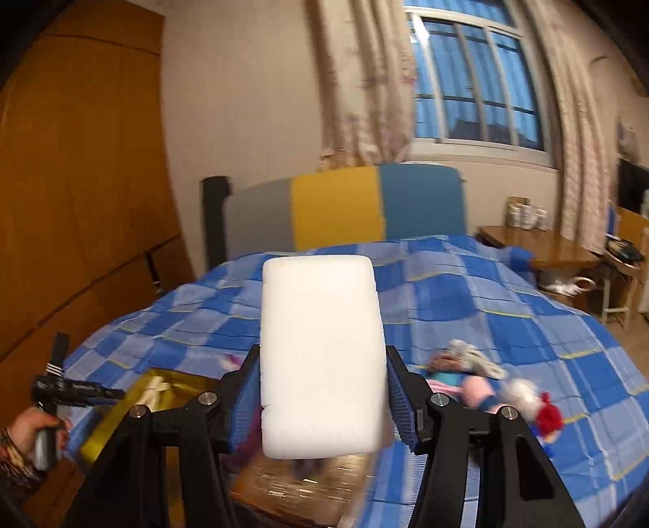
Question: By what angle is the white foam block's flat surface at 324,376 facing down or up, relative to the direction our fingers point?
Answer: 40 deg up

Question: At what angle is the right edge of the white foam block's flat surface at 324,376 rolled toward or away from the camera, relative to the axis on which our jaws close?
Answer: 4 deg away

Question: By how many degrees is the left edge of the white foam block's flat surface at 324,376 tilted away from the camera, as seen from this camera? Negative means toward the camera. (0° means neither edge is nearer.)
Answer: -5

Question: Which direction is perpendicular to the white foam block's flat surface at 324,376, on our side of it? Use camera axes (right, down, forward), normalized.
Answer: (0.09, -0.49, -0.87)

